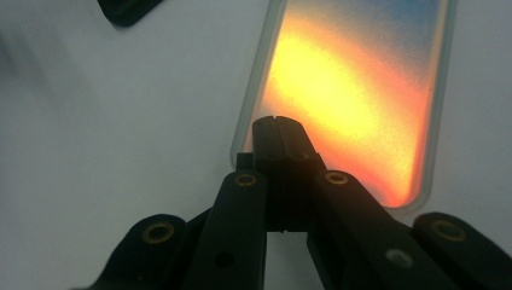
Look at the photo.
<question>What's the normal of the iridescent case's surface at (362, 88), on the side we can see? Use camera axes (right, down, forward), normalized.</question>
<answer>(-0.30, -0.23, -0.93)</answer>
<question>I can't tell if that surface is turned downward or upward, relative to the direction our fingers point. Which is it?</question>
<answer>Up</answer>
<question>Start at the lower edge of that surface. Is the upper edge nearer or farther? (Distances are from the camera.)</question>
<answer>Farther</answer>
